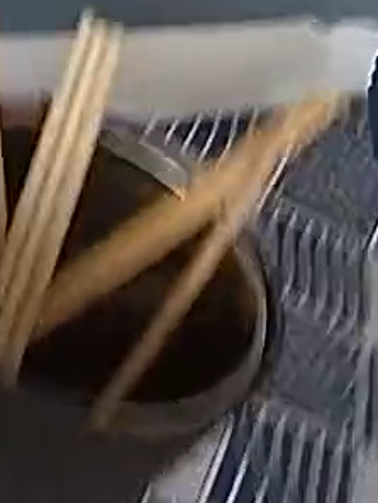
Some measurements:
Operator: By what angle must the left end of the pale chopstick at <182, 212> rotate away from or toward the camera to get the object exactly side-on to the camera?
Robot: turn it 7 degrees toward the camera
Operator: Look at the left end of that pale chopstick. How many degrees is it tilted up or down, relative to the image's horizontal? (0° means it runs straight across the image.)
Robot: 36 degrees down
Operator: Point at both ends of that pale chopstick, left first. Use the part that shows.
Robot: <23, 321> and <334, 93>
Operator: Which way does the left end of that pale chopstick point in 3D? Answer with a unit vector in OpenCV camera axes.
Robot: (-0.80, 0.59, 0.13)
